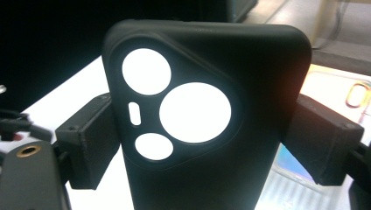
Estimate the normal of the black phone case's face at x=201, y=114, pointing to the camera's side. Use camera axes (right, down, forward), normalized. (-0.01, 0.39, -0.92)
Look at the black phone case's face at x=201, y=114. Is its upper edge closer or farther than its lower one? Closer.
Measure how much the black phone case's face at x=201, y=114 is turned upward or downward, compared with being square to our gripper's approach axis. 5° down.
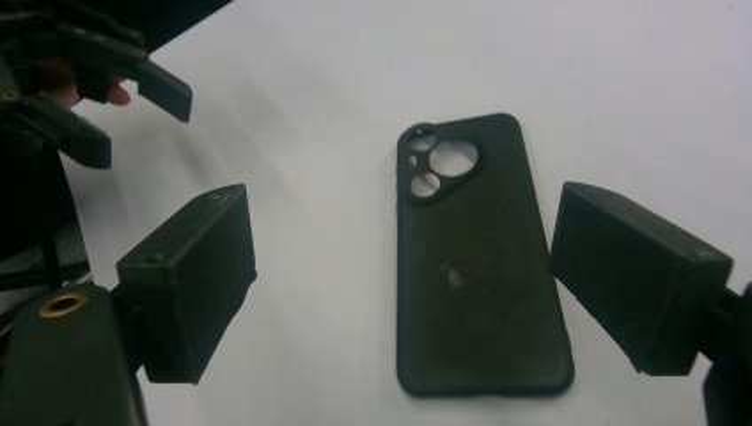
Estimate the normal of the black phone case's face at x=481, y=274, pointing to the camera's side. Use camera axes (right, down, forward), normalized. (-0.27, -0.52, -0.81)
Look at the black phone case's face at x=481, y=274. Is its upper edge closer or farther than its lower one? Farther.
